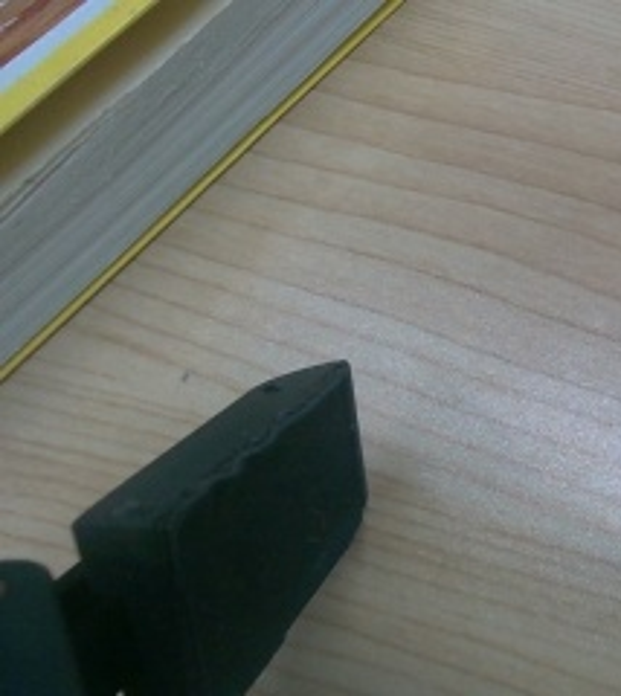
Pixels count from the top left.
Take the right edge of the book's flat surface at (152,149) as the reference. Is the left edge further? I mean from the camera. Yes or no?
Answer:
No
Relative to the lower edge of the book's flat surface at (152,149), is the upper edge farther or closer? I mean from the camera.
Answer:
Closer
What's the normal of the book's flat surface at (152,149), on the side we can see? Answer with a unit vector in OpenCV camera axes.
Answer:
(0.72, 0.45, -0.53)
